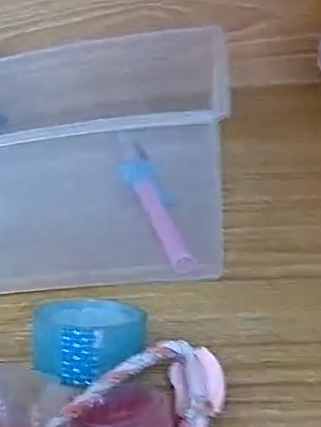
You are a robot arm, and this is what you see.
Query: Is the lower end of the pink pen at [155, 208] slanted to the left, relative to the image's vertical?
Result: Nope
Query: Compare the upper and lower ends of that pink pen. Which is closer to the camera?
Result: The upper end
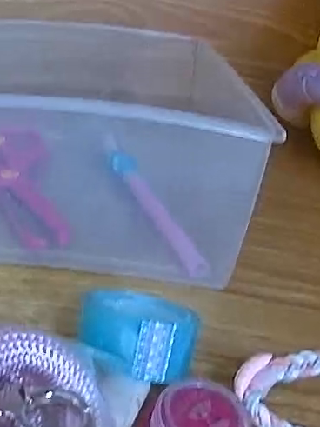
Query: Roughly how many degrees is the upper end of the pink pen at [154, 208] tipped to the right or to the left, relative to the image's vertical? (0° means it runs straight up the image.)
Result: To the left by 37°
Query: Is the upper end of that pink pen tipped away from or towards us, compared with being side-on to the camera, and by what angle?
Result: Towards us by 30°
